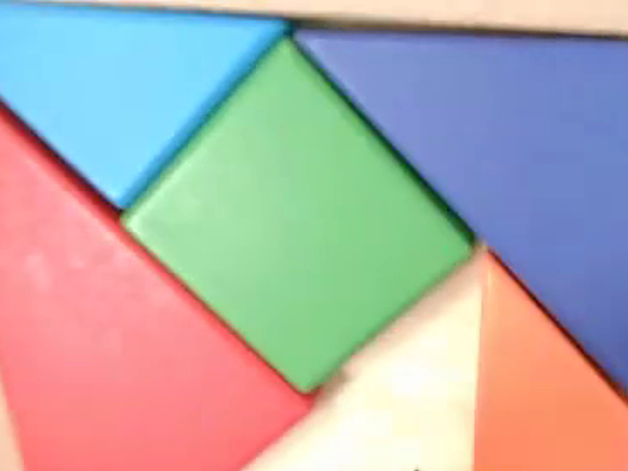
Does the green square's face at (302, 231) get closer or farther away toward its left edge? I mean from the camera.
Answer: farther away
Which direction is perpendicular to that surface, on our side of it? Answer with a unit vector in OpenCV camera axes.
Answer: x=-0.26, y=0.26, z=-0.93
